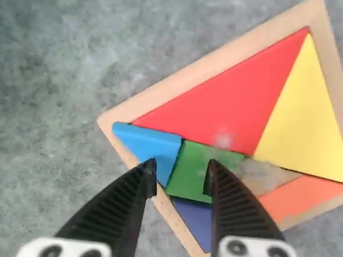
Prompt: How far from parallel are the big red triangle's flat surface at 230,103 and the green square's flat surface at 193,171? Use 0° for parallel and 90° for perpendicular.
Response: 3°.

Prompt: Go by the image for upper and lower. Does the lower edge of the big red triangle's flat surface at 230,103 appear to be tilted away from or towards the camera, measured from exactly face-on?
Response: Away from the camera.

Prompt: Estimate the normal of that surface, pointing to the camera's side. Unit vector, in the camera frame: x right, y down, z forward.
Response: [0.02, 0.36, -0.93]

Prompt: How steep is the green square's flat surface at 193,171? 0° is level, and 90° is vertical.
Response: 2°.

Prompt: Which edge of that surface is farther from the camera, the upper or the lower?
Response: The lower edge.

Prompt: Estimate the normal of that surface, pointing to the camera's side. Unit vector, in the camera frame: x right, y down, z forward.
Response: [0.01, 0.31, -0.95]

